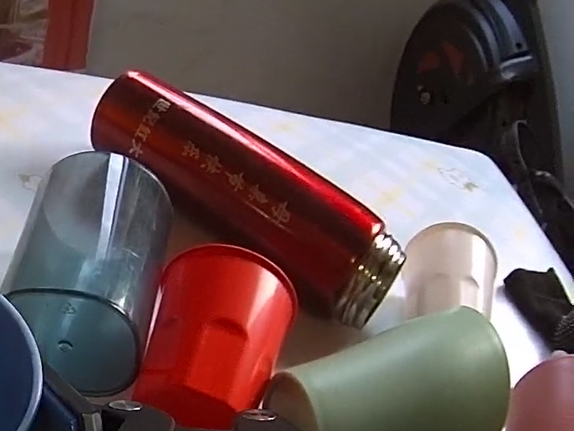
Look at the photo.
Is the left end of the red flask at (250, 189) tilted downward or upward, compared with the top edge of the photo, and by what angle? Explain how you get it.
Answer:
Ends: left (103, 94); right (386, 294)
Result: 35° upward
